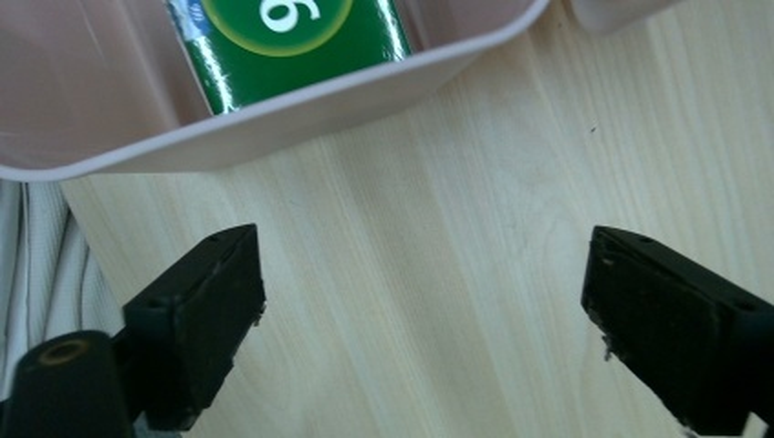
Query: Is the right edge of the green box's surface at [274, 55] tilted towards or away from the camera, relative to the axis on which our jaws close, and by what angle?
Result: 7° away
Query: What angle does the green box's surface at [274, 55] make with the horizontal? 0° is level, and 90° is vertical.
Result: 3°
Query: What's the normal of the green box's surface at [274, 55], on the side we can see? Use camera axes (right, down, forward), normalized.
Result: [0.12, 0.15, -0.98]
